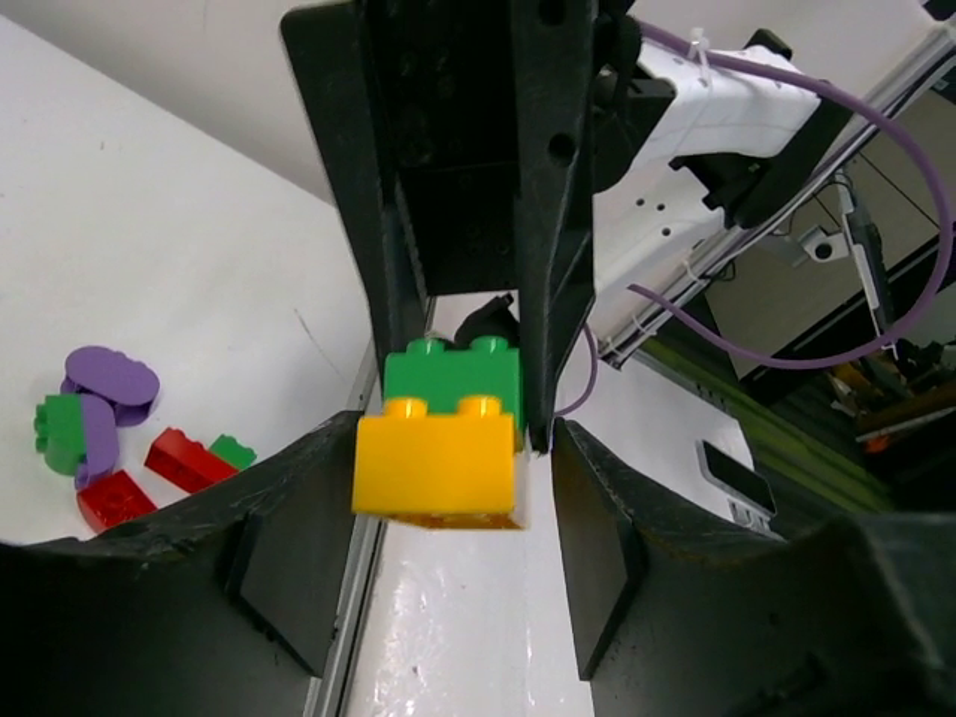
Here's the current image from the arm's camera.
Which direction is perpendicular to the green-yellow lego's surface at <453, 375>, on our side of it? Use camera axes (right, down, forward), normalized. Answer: x=-0.10, y=-0.43, z=-0.90
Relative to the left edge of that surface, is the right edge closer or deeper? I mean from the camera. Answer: closer
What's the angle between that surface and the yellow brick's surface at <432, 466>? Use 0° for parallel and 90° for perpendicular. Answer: 3 deg
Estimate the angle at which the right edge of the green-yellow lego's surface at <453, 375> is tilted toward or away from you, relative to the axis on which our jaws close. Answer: 6 deg toward
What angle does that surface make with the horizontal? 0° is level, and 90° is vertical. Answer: 43 deg
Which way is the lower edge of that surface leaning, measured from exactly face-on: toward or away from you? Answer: toward
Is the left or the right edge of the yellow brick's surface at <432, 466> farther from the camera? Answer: left
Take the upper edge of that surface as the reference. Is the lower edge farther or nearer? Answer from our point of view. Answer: nearer
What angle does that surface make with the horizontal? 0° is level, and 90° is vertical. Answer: 45 deg
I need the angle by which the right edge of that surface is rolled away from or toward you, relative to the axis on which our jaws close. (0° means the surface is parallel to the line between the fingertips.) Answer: 6 deg toward
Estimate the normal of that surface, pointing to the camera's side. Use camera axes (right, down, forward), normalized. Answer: x=-0.10, y=-0.37, z=-0.92
